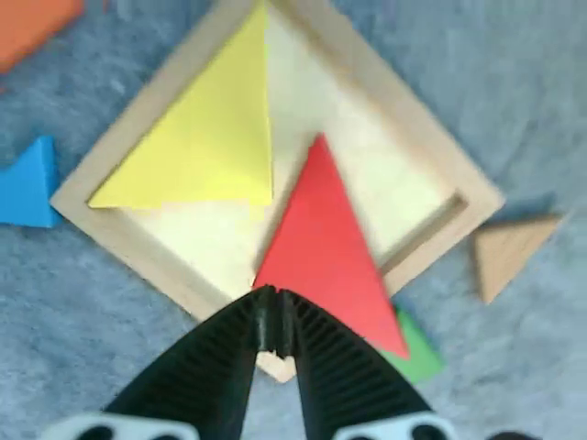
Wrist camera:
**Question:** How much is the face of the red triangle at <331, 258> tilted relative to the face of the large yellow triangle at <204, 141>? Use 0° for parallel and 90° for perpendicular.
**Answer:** 5°

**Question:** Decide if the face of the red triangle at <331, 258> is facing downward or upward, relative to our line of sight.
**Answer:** Downward

